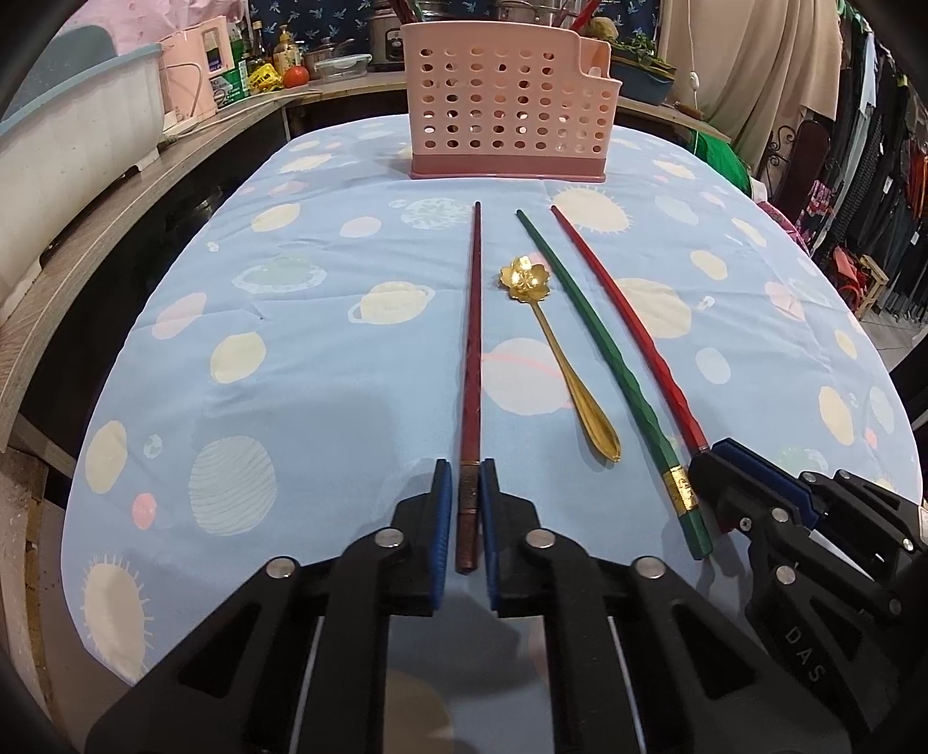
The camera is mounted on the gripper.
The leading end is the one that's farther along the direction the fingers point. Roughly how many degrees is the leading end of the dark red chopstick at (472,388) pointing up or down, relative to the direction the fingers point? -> Up by 39 degrees
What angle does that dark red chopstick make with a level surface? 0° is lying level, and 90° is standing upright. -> 1 degree
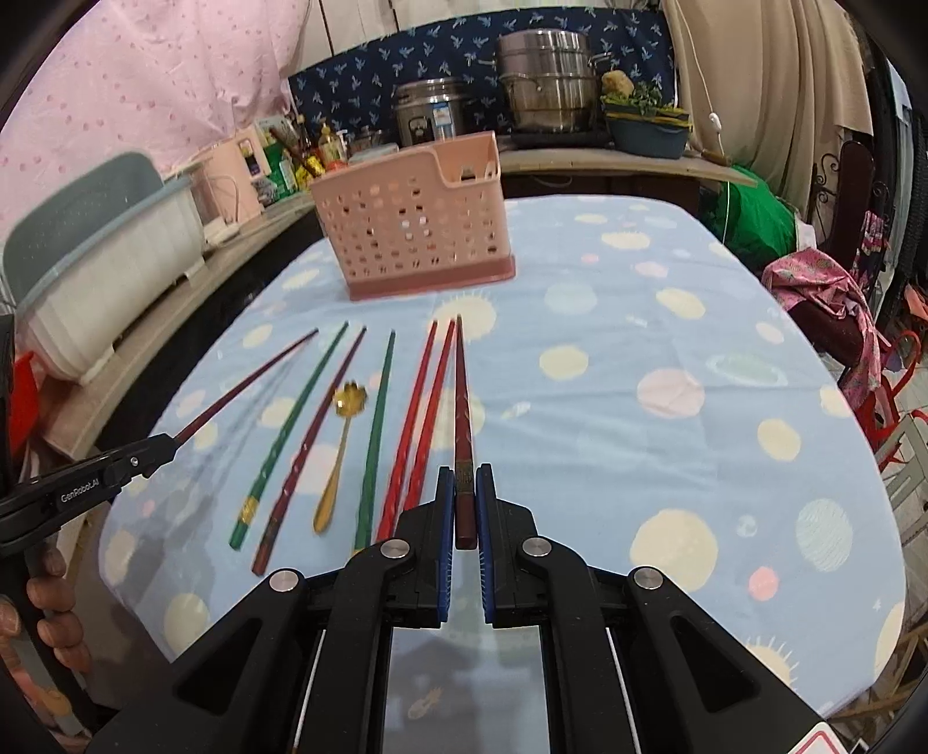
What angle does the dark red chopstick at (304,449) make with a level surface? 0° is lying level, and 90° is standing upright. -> 0 degrees
